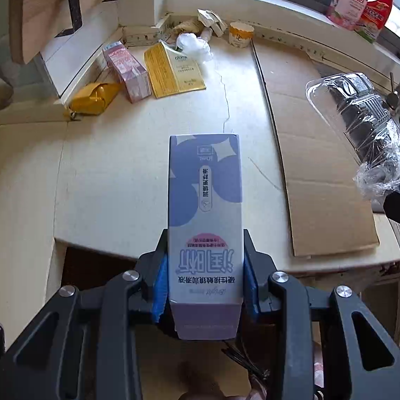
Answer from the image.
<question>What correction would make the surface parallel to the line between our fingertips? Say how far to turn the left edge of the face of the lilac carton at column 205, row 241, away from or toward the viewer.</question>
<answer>turn it toward the viewer by 6°</answer>
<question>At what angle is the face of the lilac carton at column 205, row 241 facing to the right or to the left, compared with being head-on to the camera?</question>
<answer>to the left by 4°</answer>
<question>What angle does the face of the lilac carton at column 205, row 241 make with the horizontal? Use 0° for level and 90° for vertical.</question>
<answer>14°</answer>
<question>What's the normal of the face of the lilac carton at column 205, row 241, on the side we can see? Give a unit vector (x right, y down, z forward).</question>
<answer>(-0.10, -0.20, -0.97)</answer>
